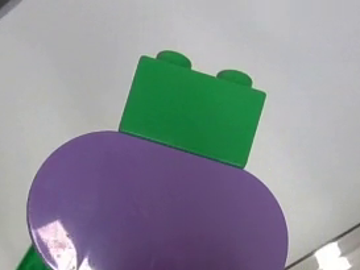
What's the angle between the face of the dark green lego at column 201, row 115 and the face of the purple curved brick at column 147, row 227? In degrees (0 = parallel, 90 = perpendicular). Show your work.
Normal (right, down, forward): (0.11, -0.30, -0.95)
Other normal: (0.08, -0.30, -0.95)
Result: 2°.
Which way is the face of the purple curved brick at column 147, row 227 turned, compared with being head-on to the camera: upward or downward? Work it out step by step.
Normal (right, down, forward): (0.08, -0.30, -0.95)
Result: Upward.
